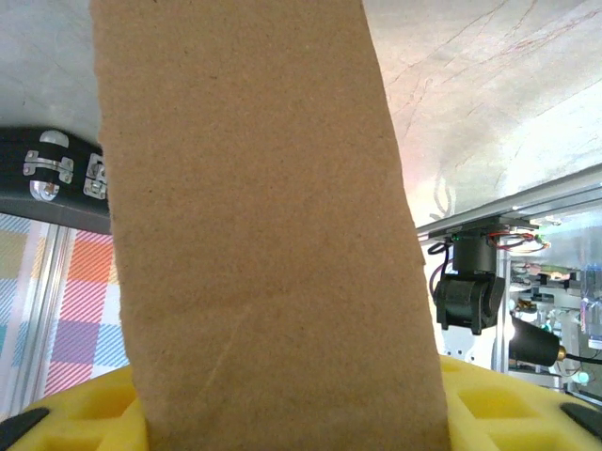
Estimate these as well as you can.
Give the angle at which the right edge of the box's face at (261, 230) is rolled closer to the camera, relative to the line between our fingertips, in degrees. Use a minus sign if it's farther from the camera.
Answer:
-4
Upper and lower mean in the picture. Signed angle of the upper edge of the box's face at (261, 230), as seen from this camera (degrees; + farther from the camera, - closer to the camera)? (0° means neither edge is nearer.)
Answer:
6
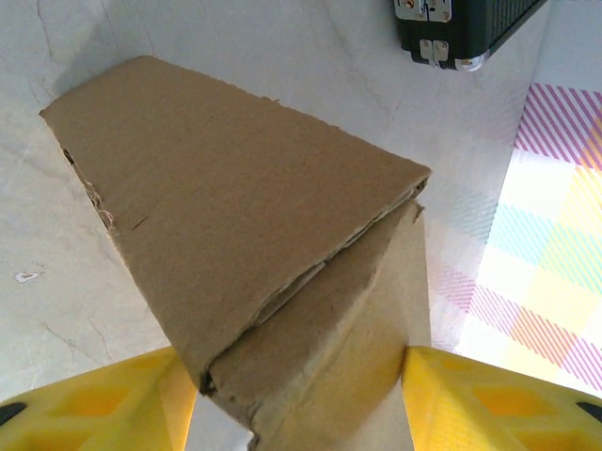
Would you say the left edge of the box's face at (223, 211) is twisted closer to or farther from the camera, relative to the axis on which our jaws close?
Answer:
farther from the camera
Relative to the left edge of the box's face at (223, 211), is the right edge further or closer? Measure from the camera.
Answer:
closer
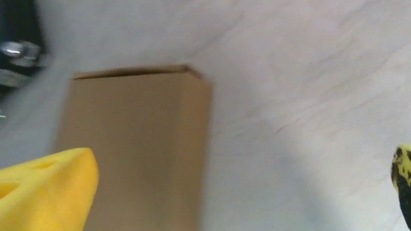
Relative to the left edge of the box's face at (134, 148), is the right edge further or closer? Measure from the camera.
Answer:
closer
